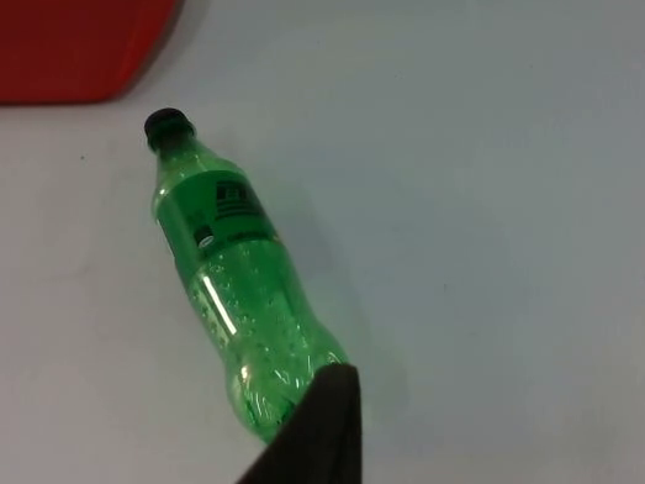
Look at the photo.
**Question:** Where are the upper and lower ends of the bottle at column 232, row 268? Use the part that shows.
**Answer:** column 161, row 109 and column 302, row 425

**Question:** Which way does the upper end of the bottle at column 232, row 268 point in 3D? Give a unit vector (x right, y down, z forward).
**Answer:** x=-0.39, y=-0.71, z=0.58

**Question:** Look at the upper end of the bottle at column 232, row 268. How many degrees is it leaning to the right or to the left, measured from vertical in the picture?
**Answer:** 24 degrees left

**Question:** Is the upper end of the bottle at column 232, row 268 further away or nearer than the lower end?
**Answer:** further away

